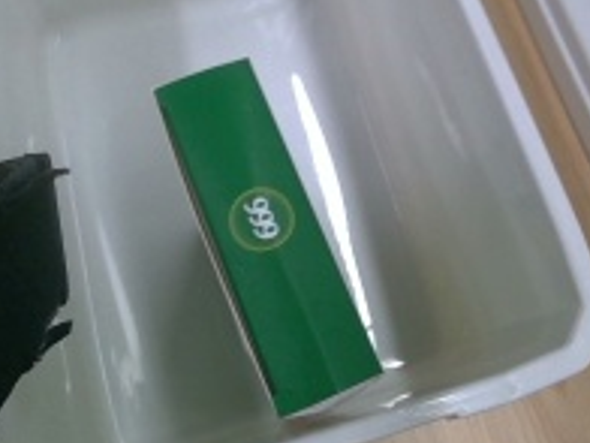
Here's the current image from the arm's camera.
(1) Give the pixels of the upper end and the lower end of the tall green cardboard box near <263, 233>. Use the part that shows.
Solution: <196, 73> and <333, 400>
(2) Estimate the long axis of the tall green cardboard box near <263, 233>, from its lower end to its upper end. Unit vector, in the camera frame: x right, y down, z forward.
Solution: x=-0.39, y=-0.89, z=0.24
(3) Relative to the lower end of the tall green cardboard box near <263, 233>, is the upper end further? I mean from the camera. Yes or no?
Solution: Yes
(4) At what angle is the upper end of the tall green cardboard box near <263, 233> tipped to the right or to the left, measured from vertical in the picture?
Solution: Left by 23°
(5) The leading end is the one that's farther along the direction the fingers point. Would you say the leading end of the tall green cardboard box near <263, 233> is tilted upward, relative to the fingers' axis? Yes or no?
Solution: Yes
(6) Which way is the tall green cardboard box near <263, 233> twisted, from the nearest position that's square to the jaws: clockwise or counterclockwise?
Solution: CCW
